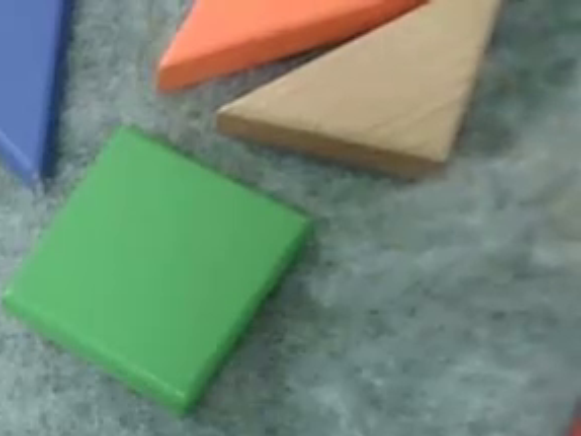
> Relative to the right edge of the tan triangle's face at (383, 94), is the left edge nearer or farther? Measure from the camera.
nearer
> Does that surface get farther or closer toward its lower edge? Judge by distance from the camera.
closer
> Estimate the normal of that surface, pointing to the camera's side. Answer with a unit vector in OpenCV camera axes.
x=0.11, y=-0.41, z=-0.91
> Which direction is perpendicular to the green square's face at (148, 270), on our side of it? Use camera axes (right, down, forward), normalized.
x=0.11, y=-0.43, z=-0.89
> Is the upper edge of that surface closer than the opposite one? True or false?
false
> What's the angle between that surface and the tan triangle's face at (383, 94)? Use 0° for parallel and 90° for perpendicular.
2°
